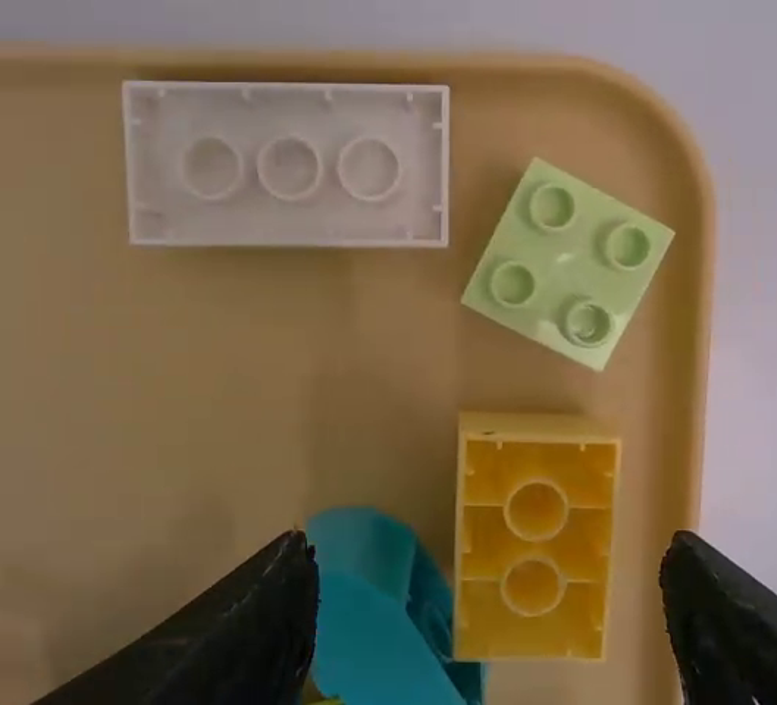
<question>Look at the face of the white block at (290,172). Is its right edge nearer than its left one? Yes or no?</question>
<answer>Yes</answer>
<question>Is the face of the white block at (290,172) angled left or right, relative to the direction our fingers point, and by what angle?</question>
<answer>1° right</answer>
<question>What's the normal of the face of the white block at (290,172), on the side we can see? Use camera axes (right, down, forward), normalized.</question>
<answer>[-0.14, 0.12, -0.98]</answer>
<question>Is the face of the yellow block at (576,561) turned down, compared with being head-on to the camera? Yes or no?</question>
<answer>Yes</answer>
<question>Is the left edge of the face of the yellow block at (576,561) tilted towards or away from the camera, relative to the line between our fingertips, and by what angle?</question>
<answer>3° towards</answer>
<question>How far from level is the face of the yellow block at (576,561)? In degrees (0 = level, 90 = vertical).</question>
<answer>2°</answer>
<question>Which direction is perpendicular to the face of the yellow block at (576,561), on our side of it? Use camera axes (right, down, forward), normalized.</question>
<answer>[-0.11, 0.07, -0.99]</answer>
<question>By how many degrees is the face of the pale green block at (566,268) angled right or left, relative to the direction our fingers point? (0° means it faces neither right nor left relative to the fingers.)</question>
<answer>2° right</answer>
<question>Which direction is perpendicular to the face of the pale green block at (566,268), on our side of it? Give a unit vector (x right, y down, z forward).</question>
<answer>[-0.13, 0.13, -0.98]</answer>
